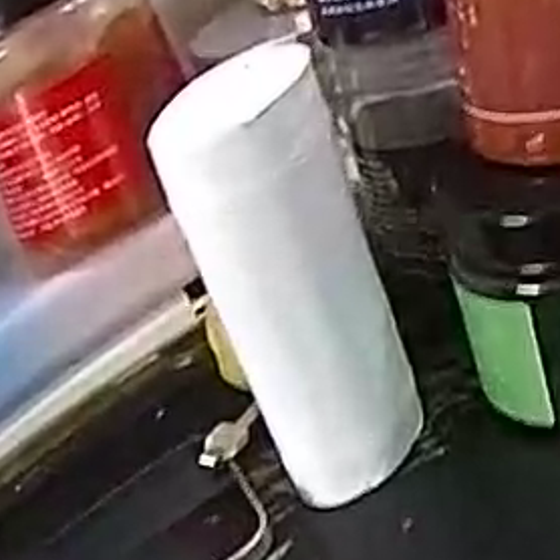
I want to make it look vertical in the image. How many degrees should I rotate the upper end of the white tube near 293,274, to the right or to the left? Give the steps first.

Ends: upper 220,63; lower 377,485
Result: turn it to the right by 20°

